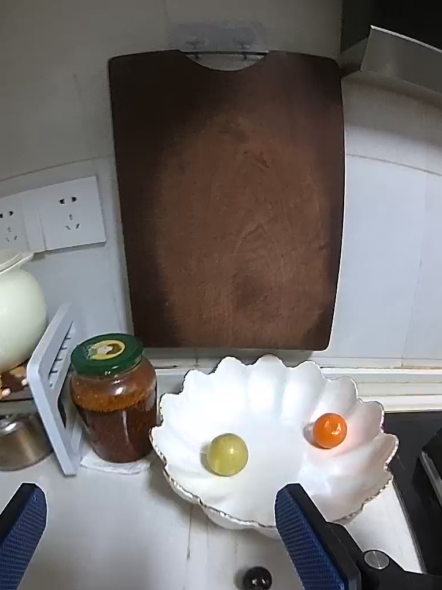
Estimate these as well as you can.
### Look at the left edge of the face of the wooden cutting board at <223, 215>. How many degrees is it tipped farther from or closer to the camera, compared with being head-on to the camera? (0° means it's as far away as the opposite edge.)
2 deg closer

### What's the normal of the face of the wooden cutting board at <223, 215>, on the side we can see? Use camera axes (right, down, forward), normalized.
x=0.02, y=0.34, z=-0.94

